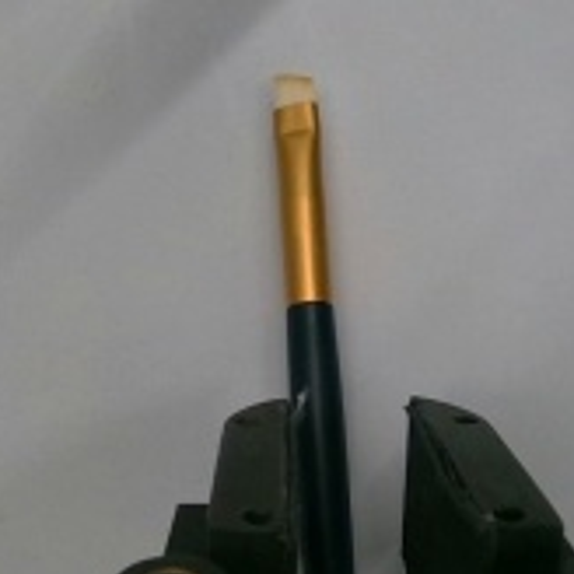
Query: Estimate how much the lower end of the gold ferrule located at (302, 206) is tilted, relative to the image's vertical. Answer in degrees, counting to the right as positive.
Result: 4
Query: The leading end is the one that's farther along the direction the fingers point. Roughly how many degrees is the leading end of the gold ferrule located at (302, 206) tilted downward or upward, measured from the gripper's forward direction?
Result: 60° upward.
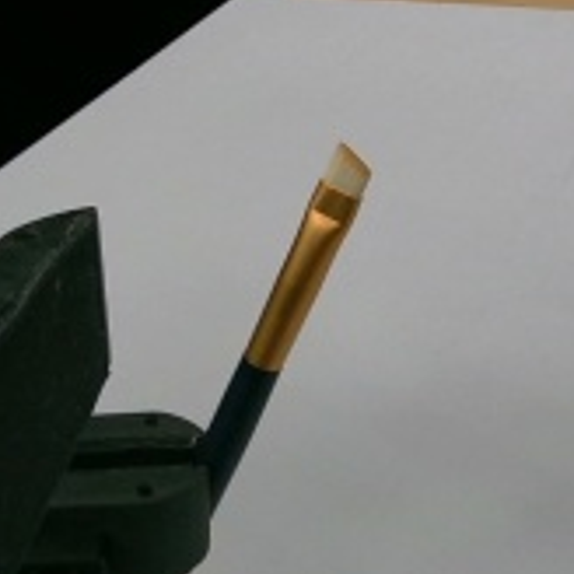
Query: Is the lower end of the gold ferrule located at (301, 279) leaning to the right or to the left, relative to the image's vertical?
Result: To the left.
